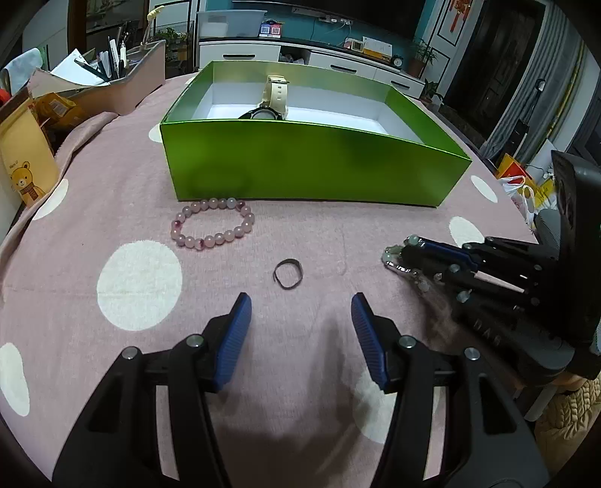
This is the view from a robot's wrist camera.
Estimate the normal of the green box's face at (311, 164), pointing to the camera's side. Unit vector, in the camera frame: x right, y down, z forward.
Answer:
[0.15, 0.84, -0.52]
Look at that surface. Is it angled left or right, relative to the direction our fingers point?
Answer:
right
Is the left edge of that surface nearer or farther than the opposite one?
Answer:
nearer
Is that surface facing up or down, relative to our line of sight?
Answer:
down
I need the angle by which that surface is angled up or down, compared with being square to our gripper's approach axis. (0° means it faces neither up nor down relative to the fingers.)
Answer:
down by 41 degrees
